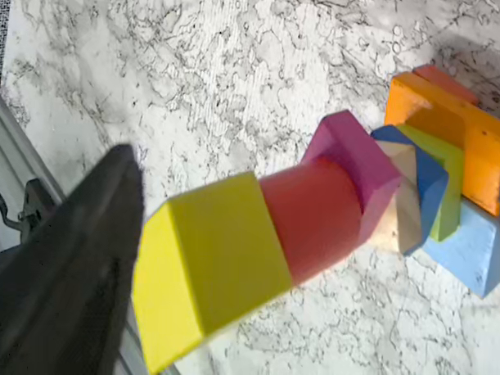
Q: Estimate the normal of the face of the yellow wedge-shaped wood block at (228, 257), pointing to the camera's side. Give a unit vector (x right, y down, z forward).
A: x=0.52, y=-0.35, z=-0.78
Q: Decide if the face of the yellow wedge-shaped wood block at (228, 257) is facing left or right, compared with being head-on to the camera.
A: Right
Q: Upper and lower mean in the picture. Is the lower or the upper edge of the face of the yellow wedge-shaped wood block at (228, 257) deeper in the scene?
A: The upper edge
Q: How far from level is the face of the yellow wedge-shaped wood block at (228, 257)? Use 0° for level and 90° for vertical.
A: 88 deg
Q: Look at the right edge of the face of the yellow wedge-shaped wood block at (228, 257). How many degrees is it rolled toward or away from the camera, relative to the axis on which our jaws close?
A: Away from the camera by 36 deg
